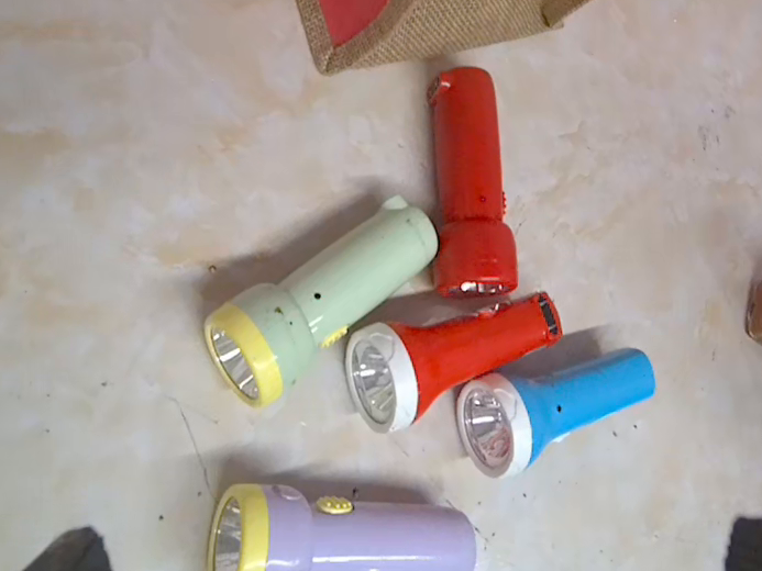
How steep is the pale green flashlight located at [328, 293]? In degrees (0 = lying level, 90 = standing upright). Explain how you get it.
Ends: right [428, 218]; left [222, 373]
Axis, left to right (right, down, forward): (0.67, -0.49, 0.55)
Up: (0.45, -0.13, -0.88)
Result: 7°

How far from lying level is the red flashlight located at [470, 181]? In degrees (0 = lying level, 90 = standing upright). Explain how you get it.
Ends: upper [461, 67]; lower [478, 295]
Axis, lower to upper (right, down, forward): (-0.03, -0.97, 0.24)
Up: (0.45, -0.13, -0.88)
Result: 6°

